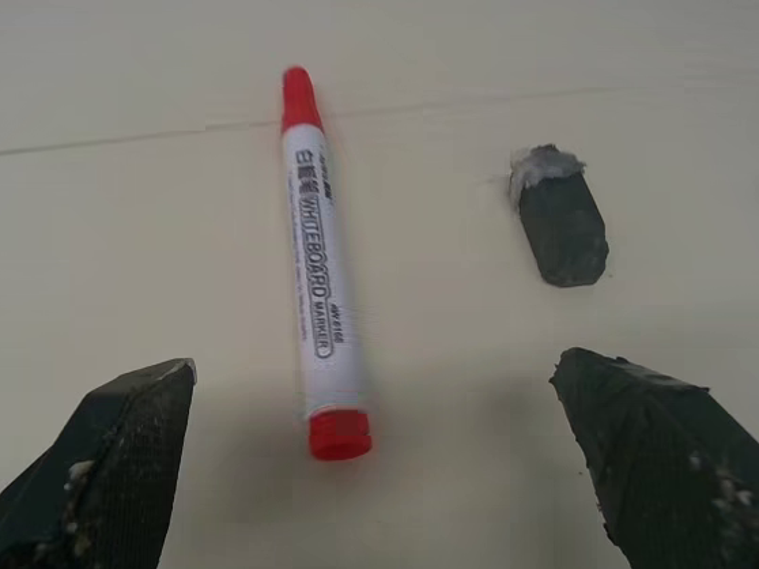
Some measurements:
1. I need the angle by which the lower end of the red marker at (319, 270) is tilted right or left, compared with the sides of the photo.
7° right
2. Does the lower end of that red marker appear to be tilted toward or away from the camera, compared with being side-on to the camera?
Toward
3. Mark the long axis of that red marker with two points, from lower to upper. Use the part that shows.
(343, 459) and (294, 68)
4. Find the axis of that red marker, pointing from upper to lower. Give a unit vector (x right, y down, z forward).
[0.16, 0.80, -0.58]
